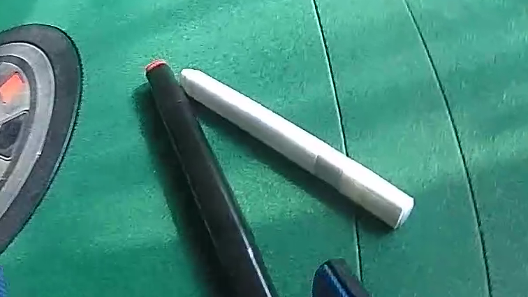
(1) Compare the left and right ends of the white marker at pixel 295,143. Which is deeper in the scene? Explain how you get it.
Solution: Ends: right 408,216; left 179,74
Axis, left to right (right, down, forward): [0.74, 0.48, -0.48]
Result: the left end
